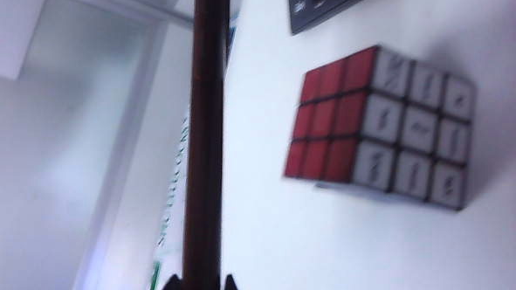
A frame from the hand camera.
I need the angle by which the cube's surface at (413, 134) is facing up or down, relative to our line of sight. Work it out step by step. Normal (right, down, forward): [0.41, -0.03, -0.91]
Result: 5 deg up.
